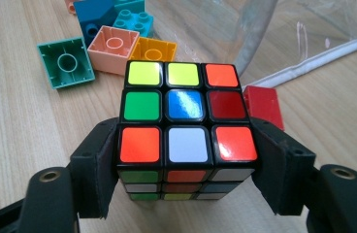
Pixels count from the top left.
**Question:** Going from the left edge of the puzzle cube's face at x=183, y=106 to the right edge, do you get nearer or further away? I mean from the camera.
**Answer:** Further away

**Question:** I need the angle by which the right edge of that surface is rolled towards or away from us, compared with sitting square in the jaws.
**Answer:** 2° away

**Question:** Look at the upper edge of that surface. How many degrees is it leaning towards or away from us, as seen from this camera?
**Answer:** 35° away

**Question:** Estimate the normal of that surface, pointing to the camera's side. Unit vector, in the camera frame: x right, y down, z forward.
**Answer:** [0.11, -0.53, -0.84]

